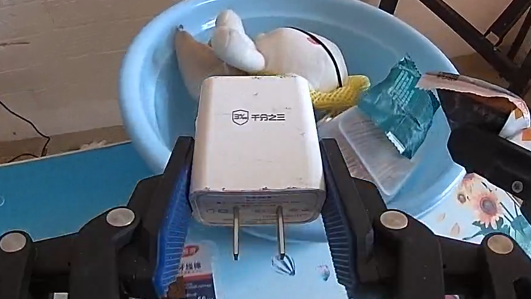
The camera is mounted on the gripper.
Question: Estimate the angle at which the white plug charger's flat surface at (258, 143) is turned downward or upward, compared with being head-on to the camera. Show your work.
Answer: Normal (right, down, forward): [0.06, -0.47, -0.88]
Result: Up by 29 degrees

